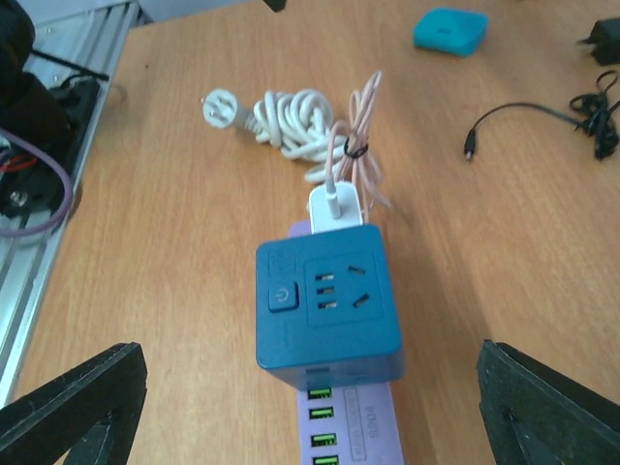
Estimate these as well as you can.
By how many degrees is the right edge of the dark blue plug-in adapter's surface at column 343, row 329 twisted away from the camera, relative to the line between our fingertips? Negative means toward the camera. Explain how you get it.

Normal (right, down, forward): x=-0.21, y=-0.51, z=-0.84
Line between the fingertips: x=1.00, y=0.00, z=0.00
Result: -12

